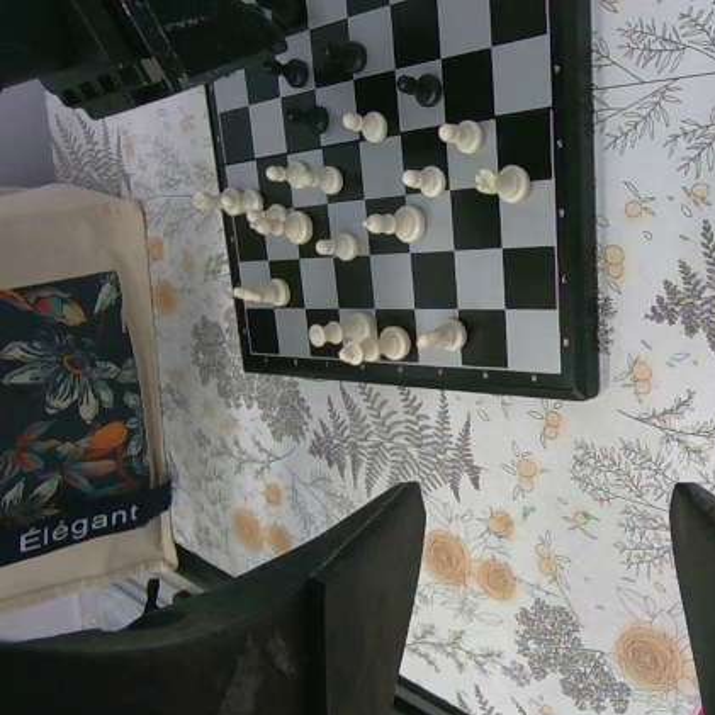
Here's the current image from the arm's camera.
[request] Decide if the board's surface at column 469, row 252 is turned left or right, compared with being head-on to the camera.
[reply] left
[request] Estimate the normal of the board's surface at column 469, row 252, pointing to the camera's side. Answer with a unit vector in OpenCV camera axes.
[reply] x=-0.72, y=0.16, z=-0.67
